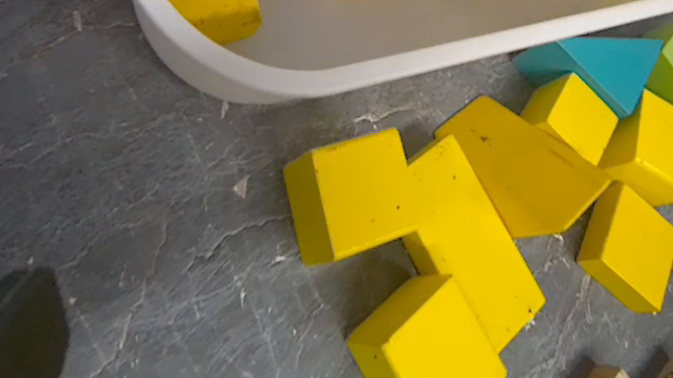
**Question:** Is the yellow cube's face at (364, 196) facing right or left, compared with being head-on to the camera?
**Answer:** right

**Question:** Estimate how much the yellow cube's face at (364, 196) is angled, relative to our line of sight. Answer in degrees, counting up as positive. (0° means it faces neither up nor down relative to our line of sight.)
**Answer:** 8

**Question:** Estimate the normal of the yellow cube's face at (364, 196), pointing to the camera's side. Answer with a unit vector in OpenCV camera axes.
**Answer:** x=0.34, y=-0.13, z=-0.93

